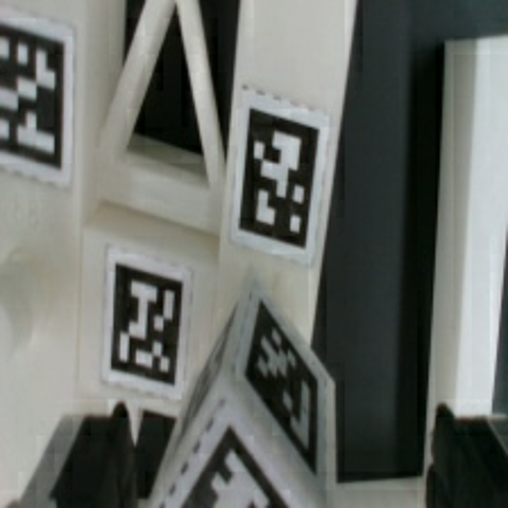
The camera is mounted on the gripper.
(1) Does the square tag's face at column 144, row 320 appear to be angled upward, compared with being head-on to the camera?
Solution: No
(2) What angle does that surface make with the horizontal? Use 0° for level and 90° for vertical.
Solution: 2°
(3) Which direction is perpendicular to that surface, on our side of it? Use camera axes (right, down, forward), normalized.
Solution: x=0.02, y=0.27, z=-0.96
